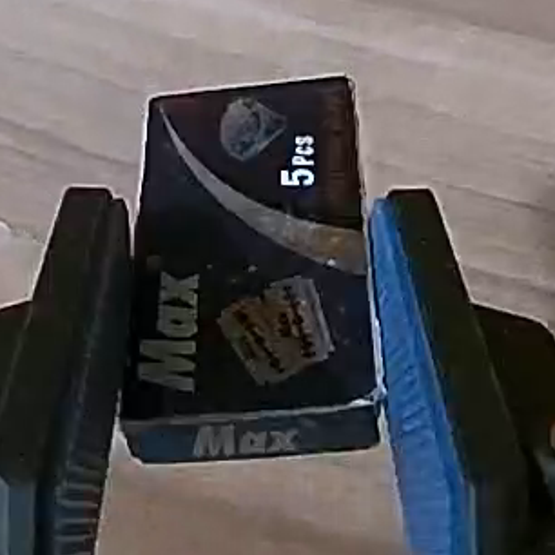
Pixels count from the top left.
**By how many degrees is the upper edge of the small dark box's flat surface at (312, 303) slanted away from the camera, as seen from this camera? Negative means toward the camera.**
32

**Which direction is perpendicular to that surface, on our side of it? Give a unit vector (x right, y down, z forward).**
[-0.02, -0.55, -0.84]

